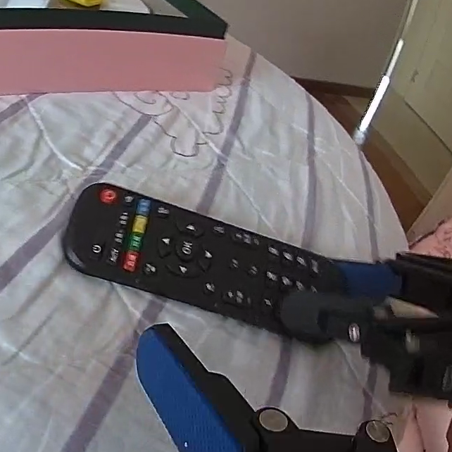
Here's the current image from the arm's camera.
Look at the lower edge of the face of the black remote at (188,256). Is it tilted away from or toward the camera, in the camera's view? Toward
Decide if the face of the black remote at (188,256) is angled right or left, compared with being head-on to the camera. Right
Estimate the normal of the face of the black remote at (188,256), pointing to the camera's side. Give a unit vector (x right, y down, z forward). [0.41, -0.59, -0.69]
